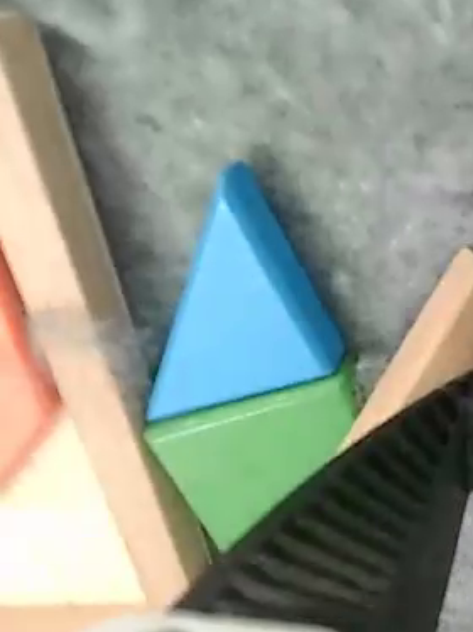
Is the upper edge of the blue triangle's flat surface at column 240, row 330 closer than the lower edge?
Yes.
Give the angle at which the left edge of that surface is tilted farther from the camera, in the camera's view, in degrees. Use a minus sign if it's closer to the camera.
25
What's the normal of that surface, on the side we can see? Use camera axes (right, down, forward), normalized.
[-0.36, 0.49, -0.79]
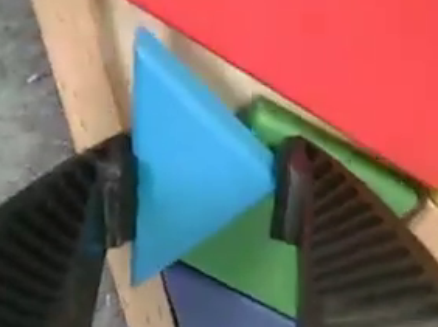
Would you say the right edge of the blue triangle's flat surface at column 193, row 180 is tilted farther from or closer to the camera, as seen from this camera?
Closer to the camera.
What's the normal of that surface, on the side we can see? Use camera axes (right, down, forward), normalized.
[-0.11, 0.49, -0.87]
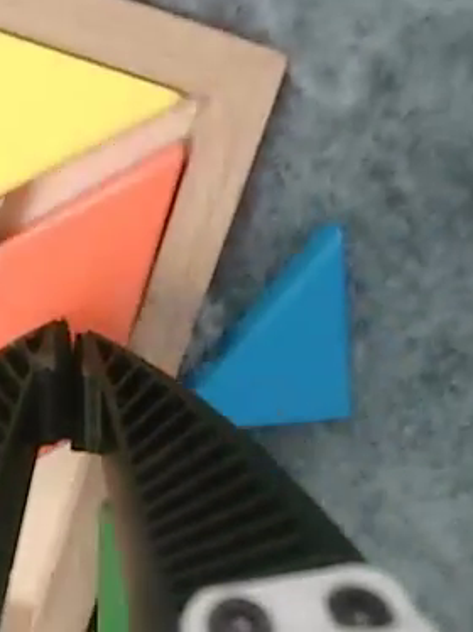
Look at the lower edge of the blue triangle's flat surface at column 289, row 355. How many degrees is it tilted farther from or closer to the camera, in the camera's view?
Farther from the camera by 21°.
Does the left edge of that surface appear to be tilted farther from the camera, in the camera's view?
No.
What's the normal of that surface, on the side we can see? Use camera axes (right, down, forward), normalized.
[0.18, 0.30, -0.94]
